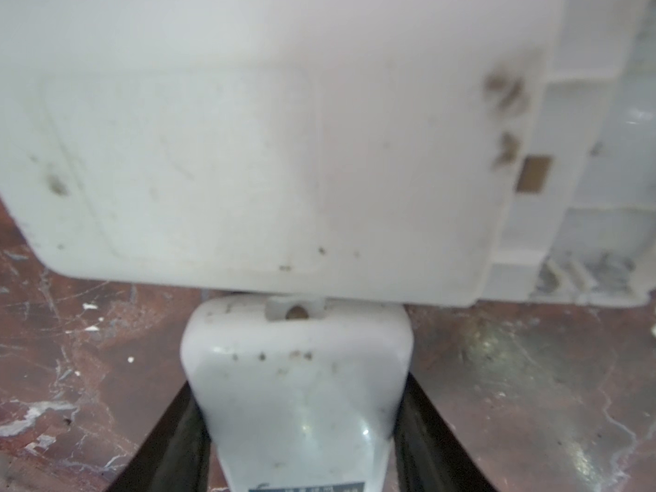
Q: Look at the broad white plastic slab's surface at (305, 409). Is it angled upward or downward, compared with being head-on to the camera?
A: downward
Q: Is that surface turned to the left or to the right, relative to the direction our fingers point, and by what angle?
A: to the left by 2 degrees
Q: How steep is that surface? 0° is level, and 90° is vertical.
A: 8 degrees
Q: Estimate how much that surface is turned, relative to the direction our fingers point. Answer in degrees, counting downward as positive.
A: 2
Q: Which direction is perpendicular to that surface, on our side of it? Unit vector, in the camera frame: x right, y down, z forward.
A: (0.04, 0.56, -0.83)
